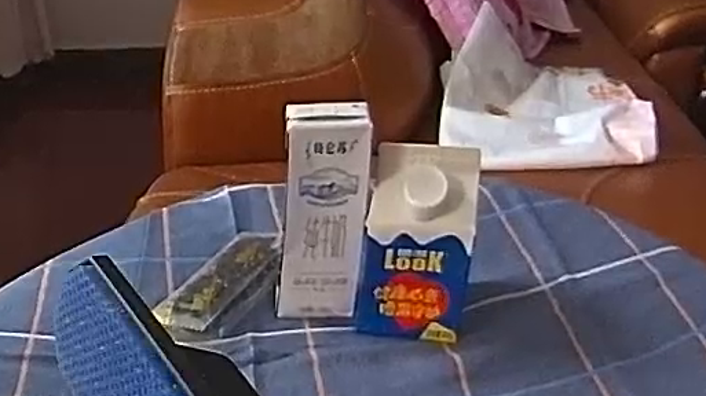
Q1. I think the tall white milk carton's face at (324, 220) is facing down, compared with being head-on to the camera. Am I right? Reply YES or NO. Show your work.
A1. Normal (right, down, forward): x=0.09, y=0.43, z=-0.90
Result: YES

